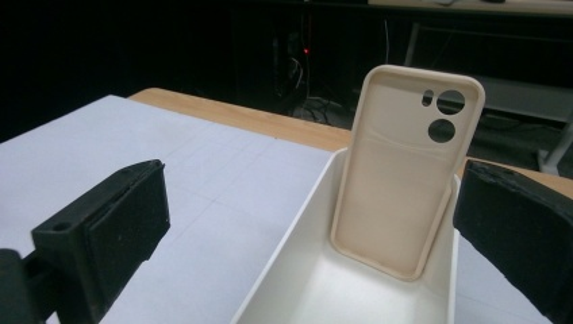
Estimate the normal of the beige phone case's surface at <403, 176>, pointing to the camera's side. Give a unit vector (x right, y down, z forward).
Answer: x=-0.47, y=0.25, z=-0.85
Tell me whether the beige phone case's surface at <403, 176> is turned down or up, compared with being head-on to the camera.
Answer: down
